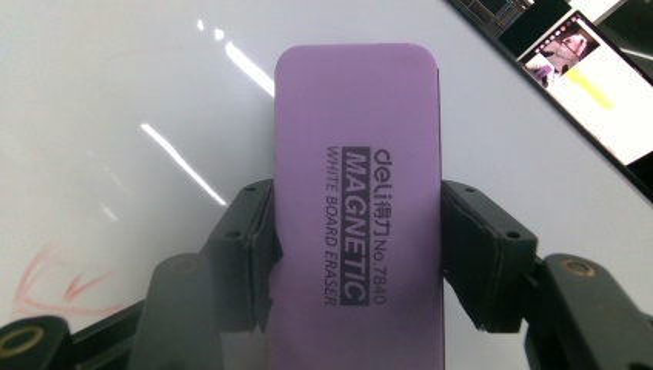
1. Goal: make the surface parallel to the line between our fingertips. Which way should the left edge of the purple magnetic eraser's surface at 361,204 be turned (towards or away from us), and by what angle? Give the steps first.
Normal (right, down, forward): (-0.06, -0.02, -1.00)
Line between the fingertips: (1.00, 0.01, 0.01)
Result: turn it towards us by 4°
